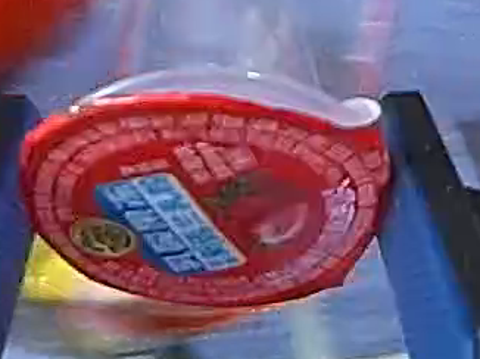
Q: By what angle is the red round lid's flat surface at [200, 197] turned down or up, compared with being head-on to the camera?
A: Down by 48 degrees.
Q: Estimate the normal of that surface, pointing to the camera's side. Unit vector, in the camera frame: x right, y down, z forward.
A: [0.01, 0.73, -0.69]
